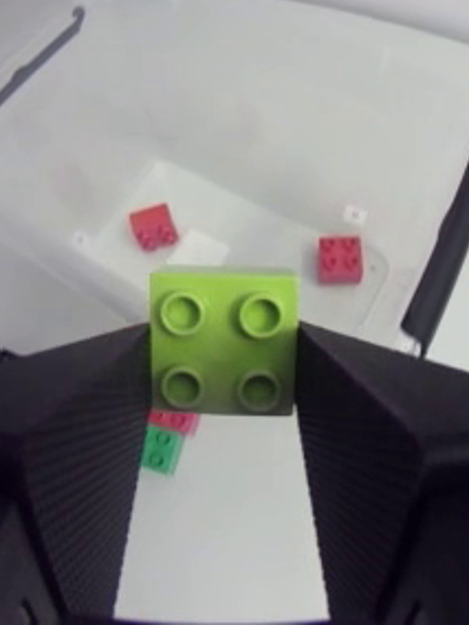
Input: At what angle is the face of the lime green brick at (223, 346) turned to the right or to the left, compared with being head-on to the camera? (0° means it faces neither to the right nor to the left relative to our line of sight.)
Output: 3 deg to the left
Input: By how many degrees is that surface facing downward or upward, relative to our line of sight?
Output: 14 deg downward
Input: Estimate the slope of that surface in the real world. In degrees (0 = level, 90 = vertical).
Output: 30 deg
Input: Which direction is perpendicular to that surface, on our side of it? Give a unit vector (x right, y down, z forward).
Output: [-0.02, 0.17, -0.99]
